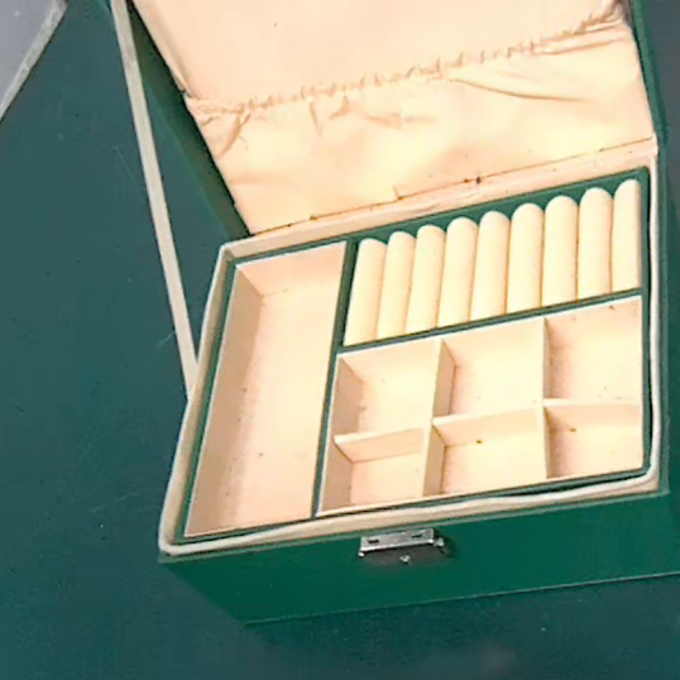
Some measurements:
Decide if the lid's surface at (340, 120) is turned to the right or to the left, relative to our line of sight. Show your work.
Normal (right, down, forward): (-0.20, 0.25, -0.95)
Result: left
